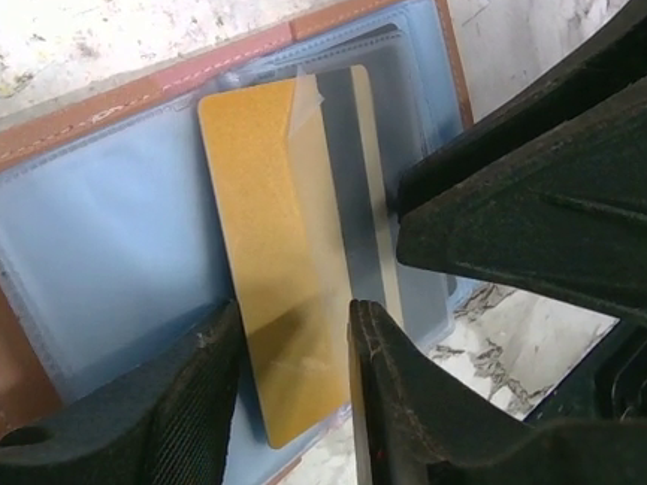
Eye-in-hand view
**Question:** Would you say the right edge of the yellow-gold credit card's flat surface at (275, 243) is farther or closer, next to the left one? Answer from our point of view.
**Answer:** farther

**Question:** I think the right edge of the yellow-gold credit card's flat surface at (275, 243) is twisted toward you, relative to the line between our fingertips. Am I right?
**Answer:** no

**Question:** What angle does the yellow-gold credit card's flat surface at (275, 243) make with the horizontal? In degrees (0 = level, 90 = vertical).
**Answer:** 0 degrees

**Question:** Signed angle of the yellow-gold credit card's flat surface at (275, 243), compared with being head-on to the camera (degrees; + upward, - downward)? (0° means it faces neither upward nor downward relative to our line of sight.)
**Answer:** -6

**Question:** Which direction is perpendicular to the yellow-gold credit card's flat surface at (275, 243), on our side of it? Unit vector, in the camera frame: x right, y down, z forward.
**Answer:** (0.69, 0.08, -0.72)

